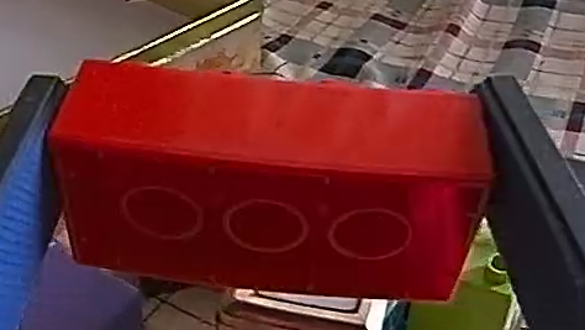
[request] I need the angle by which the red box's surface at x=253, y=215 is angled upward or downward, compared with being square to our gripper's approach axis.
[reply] 4° downward.
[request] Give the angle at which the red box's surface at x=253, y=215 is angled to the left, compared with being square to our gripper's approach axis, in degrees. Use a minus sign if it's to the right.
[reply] 8
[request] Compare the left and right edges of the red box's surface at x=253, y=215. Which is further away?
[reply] The left edge.
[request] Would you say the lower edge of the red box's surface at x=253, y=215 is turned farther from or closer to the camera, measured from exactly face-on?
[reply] Farther from the camera.
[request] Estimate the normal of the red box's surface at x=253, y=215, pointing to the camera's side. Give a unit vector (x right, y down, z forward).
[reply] x=-0.10, y=0.63, z=-0.77
